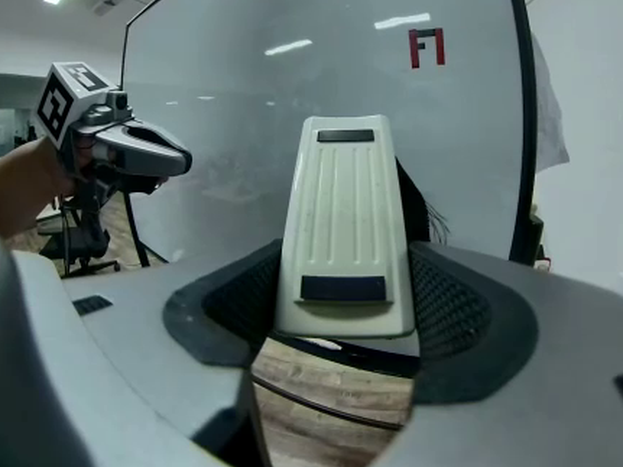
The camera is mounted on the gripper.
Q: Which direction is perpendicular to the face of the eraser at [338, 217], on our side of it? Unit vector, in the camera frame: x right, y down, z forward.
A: x=-0.22, y=-0.30, z=-0.93
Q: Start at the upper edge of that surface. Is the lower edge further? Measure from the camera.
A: no
